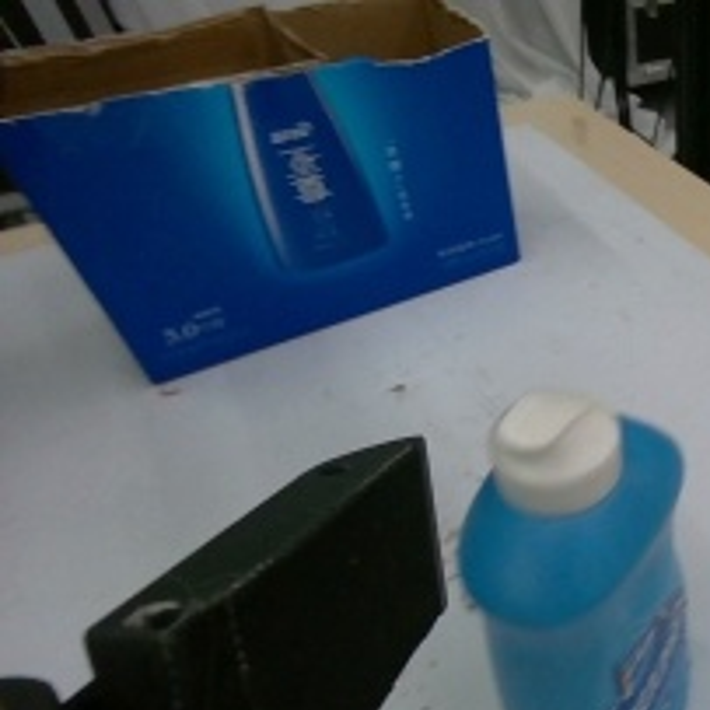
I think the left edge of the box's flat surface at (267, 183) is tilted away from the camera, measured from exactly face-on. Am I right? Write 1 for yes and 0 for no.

0

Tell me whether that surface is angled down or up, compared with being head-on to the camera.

down

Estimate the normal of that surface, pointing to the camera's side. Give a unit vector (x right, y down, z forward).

[0.28, 0.55, -0.79]

